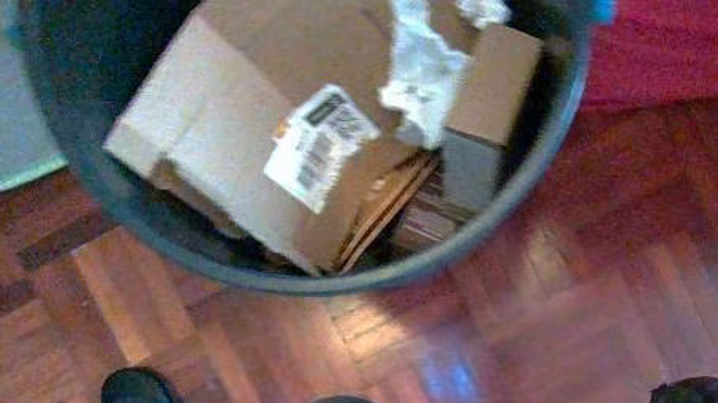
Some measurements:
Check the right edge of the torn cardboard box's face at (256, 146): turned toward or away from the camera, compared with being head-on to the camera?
away from the camera

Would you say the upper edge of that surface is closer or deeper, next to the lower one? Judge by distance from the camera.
deeper

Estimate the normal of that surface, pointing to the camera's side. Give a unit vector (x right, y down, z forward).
x=0.66, y=-0.24, z=-0.72

